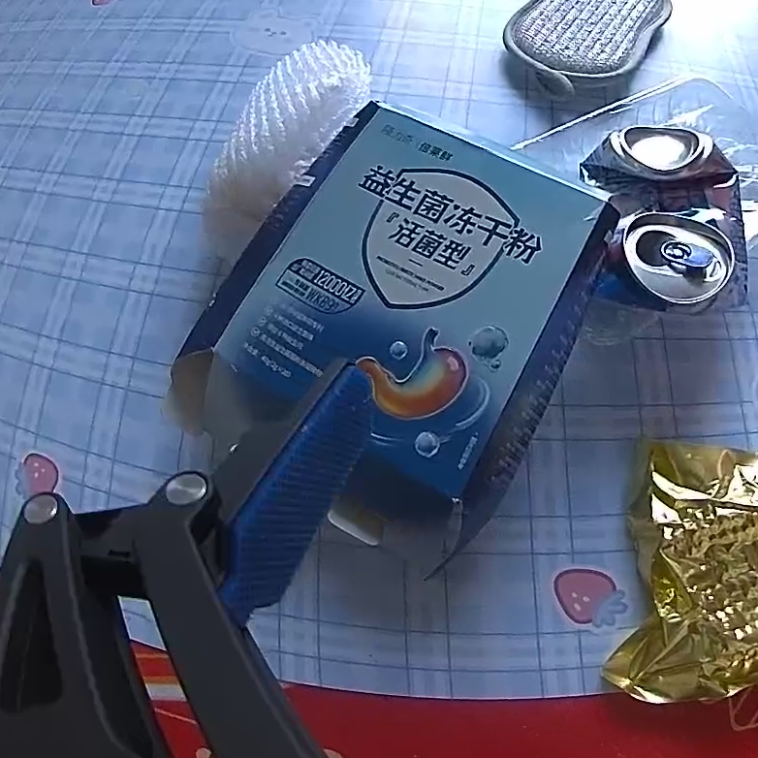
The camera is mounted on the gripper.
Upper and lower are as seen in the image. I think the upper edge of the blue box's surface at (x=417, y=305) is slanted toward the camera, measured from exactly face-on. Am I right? Nope
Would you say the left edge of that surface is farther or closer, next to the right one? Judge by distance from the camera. Farther
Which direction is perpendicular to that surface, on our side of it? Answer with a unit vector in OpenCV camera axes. (-0.23, -0.26, -0.94)
